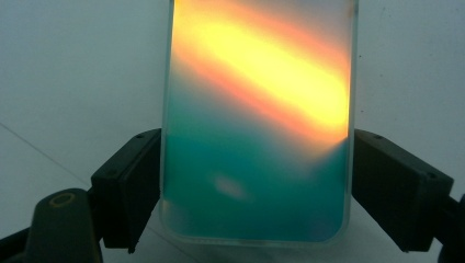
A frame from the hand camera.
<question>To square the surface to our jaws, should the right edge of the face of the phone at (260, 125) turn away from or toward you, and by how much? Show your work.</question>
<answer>Normal (right, down, forward): [-0.02, -0.04, -1.00]
Line between the fingertips: [1.00, 0.01, 0.01]
Result: turn it away from me by 2°</answer>
